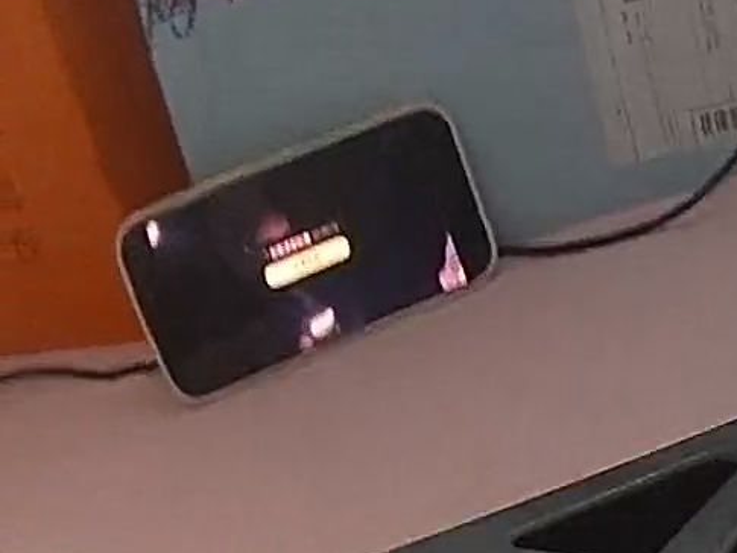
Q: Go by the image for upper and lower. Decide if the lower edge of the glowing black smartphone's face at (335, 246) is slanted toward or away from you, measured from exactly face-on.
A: Away from me.
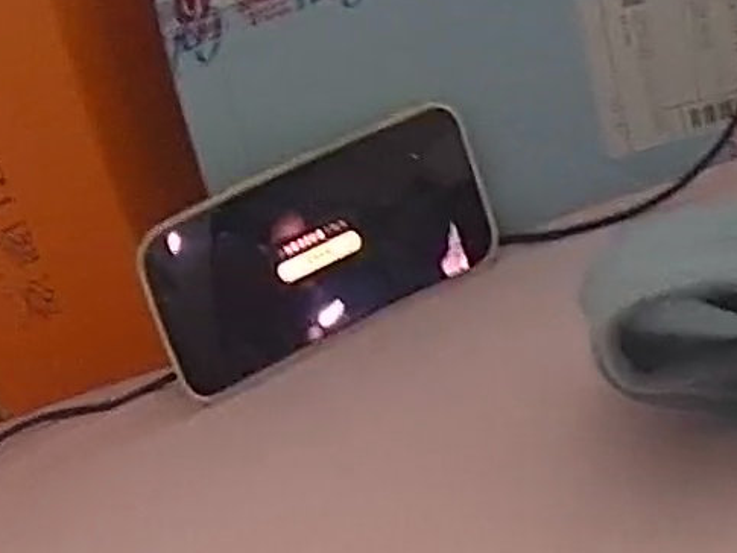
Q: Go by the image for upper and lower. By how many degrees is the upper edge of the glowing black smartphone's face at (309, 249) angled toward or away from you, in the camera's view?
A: Toward me by 4°.
